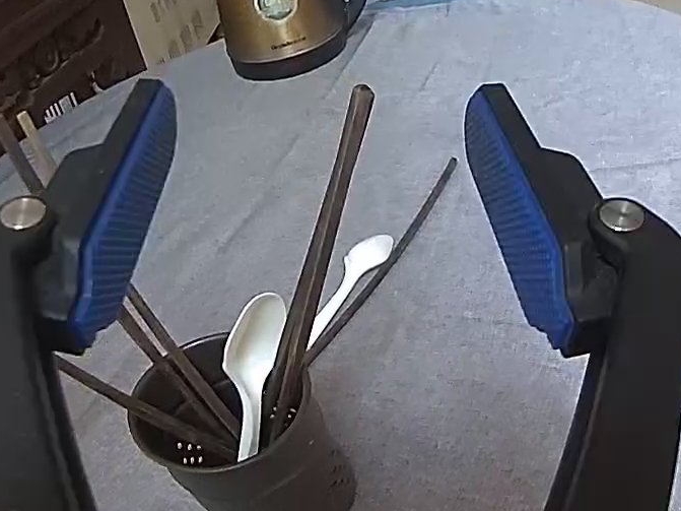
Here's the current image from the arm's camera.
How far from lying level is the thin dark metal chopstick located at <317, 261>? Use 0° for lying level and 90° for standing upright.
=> 53 degrees
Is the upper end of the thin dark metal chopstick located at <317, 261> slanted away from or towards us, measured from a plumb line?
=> away from us
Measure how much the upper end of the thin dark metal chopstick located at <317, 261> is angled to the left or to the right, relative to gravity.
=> to the right by 33 degrees
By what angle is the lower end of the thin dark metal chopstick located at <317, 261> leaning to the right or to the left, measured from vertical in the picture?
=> to the left by 16 degrees
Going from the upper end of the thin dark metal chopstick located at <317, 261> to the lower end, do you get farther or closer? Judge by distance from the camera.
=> farther
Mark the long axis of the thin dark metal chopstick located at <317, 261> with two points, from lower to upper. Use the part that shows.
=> <266, 432> and <364, 84>
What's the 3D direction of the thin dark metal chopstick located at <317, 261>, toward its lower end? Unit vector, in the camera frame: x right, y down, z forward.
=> [-0.25, 0.93, 0.29]
